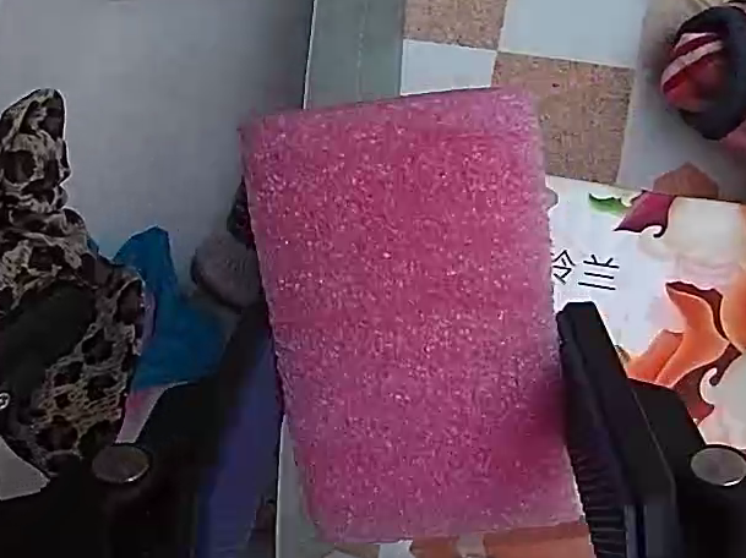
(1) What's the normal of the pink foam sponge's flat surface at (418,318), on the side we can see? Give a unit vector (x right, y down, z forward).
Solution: [-0.12, 0.23, -0.97]
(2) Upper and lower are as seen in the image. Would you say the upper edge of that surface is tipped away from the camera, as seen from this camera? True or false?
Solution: False.
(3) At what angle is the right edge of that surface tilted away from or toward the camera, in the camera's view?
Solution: 4 deg toward the camera.
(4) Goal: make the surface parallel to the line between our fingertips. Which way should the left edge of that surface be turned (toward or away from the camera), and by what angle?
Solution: Turn it 4 deg toward the camera.
